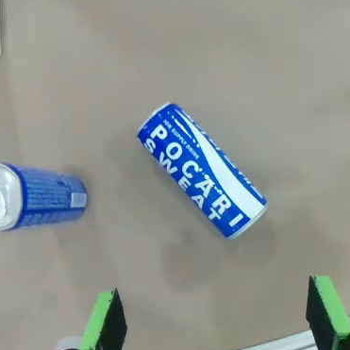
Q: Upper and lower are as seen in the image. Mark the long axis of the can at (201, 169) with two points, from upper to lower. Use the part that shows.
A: (152, 113) and (250, 225)
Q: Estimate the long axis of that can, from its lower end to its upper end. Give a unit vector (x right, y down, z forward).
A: (-0.65, -0.75, 0.12)
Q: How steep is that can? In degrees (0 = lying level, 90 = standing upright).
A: 0 deg
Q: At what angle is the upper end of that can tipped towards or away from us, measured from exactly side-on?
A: 5 deg away from us
